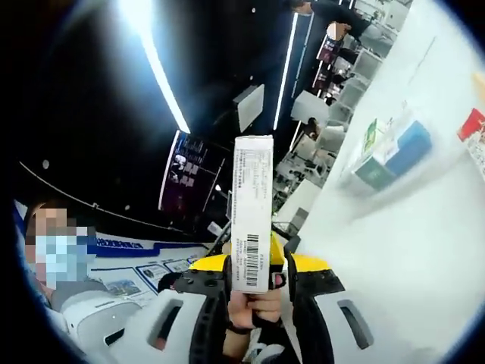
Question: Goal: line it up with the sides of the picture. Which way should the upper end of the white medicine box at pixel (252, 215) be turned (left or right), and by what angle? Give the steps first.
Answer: Ends: upper (254, 135); lower (251, 294)
Result: turn it left by 1 deg

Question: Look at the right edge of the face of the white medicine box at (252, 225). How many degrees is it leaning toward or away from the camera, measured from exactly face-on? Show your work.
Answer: Normal (right, down, forward): x=-0.17, y=-0.11, z=-0.98
Result: toward the camera by 6 deg

